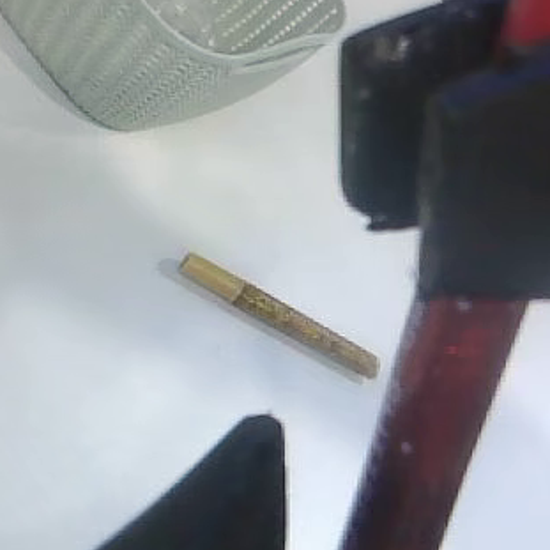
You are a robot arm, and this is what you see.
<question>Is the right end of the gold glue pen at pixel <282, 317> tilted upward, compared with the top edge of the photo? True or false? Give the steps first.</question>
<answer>Ends: right <378, 372>; left <182, 260>
Result: False</answer>
